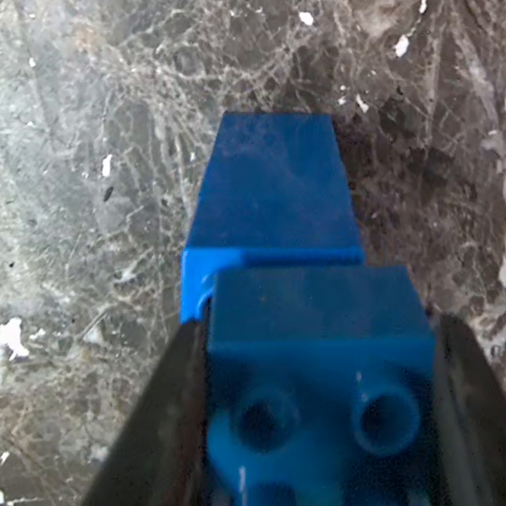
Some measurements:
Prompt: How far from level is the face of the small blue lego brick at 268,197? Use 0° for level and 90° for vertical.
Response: 90°

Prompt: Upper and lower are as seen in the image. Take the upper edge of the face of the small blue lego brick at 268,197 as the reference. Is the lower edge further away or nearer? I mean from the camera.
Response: nearer

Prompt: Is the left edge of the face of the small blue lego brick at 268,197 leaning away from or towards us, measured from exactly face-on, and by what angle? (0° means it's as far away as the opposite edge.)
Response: 2° towards us

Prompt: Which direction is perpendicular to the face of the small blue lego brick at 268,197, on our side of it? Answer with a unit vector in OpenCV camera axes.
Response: x=0.01, y=-0.88, z=-0.48

